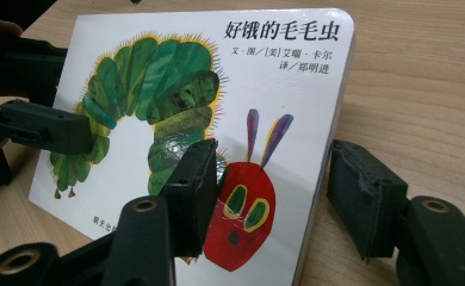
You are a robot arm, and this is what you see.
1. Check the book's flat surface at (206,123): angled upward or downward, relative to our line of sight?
Upward
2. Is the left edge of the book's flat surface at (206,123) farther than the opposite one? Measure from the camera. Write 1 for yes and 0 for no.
1
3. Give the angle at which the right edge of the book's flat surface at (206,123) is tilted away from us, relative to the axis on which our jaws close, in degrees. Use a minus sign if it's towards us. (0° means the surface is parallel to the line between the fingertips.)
-24
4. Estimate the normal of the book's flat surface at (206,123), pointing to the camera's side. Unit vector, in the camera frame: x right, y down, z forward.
(-0.47, -0.14, -0.87)
